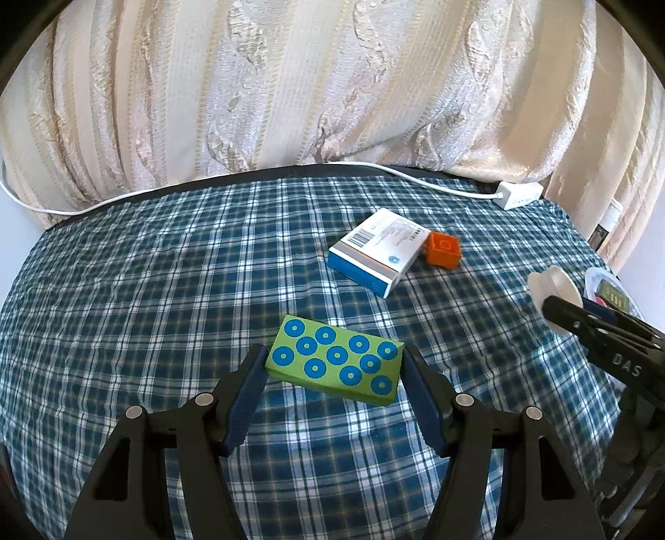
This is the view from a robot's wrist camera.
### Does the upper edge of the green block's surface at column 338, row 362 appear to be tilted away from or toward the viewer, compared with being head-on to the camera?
Away.

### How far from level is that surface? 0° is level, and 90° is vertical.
3 degrees.

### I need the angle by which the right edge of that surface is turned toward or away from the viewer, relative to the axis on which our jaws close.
1 degree away.

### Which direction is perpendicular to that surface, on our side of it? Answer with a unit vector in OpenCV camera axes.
(0.02, -0.67, -0.74)

